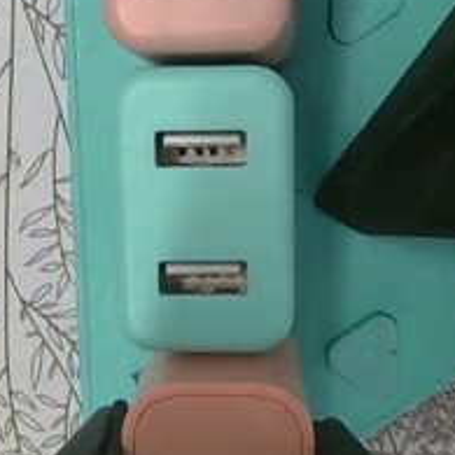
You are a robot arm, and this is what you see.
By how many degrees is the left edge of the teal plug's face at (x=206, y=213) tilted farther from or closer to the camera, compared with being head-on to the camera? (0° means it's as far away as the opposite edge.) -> 4° farther
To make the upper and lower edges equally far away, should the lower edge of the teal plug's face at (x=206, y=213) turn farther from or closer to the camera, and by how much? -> Turn it 8° closer to the camera
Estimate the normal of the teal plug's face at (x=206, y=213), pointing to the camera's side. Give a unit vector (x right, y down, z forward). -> (-0.04, 0.15, -0.99)
